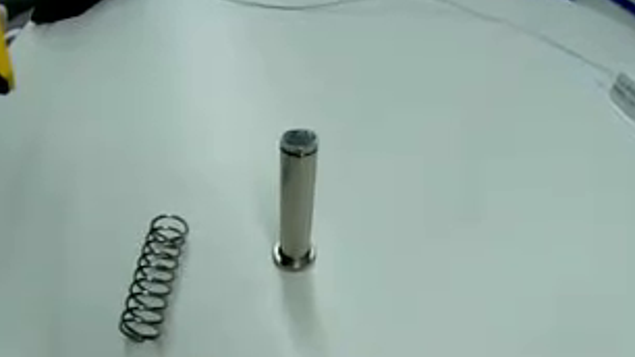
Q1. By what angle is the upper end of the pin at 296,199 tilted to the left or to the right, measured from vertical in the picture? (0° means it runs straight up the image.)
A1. right by 3 deg

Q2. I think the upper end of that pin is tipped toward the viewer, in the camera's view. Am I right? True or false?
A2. true

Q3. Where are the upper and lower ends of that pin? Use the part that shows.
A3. 299,130 and 293,268

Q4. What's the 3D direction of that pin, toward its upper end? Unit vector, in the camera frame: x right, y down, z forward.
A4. x=0.07, y=-0.75, z=-0.66

